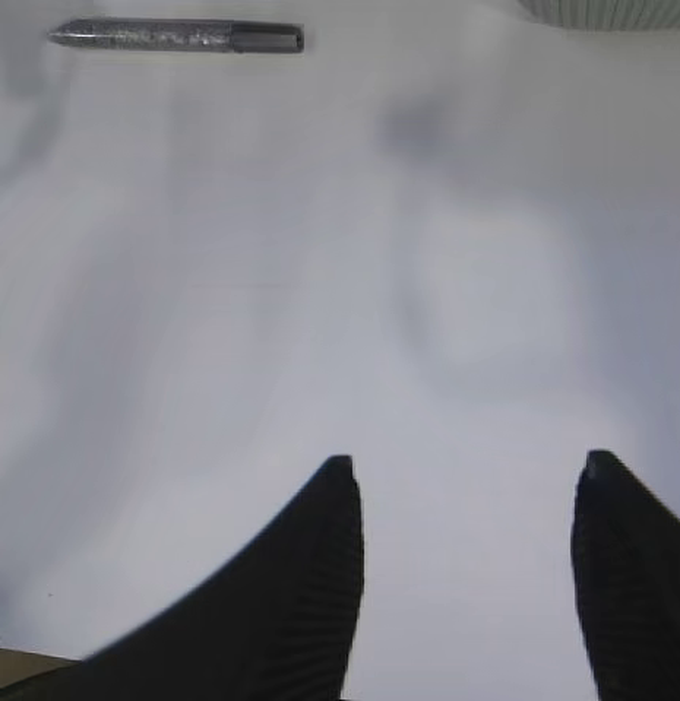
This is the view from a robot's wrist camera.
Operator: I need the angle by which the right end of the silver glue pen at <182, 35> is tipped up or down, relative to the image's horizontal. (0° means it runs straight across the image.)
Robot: 2° down
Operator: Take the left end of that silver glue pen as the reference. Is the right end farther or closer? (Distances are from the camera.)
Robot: closer
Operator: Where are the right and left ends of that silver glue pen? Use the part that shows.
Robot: <303, 39> and <48, 32>
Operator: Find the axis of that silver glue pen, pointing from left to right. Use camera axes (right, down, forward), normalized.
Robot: (0.95, 0.08, -0.29)
